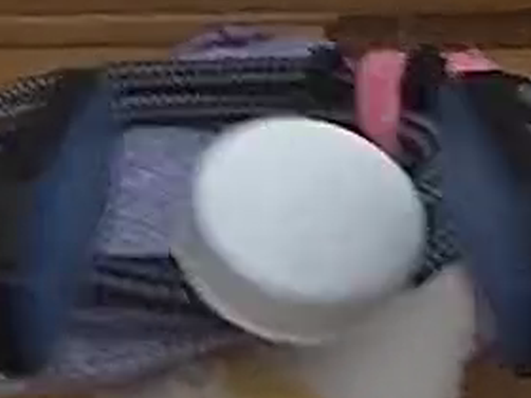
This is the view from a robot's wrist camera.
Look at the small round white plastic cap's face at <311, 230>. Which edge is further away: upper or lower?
upper
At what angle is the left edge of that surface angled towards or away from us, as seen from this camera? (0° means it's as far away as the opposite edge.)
7 degrees towards
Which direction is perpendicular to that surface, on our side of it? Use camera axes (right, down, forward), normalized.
x=0.08, y=-0.43, z=-0.90
